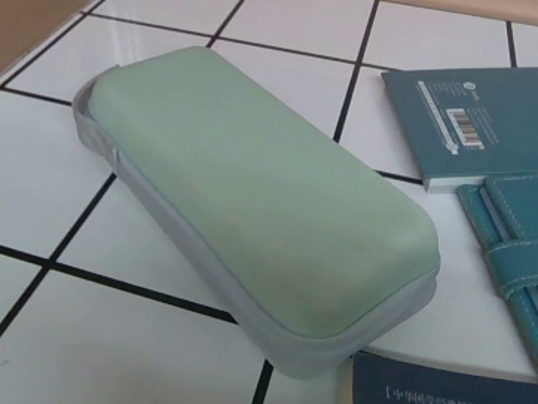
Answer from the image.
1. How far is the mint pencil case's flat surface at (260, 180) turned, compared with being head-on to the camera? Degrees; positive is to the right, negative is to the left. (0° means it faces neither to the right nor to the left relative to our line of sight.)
6
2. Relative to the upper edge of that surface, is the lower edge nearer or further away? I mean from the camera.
Nearer
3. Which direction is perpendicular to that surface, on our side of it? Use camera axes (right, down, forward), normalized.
x=0.08, y=-0.70, z=-0.71
